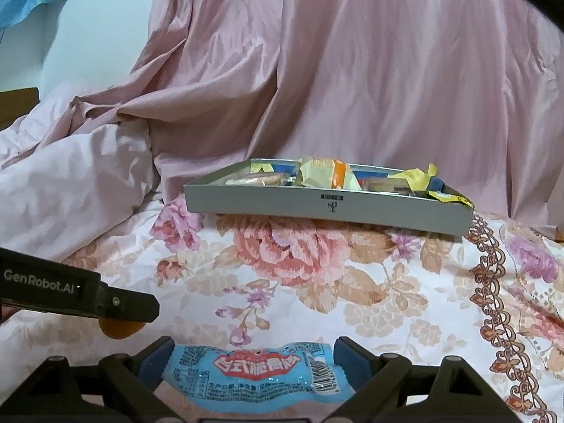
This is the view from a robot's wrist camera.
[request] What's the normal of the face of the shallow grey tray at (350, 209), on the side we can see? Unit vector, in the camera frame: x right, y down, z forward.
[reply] (-0.22, 0.39, -0.89)
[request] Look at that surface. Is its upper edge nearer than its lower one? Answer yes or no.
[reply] yes
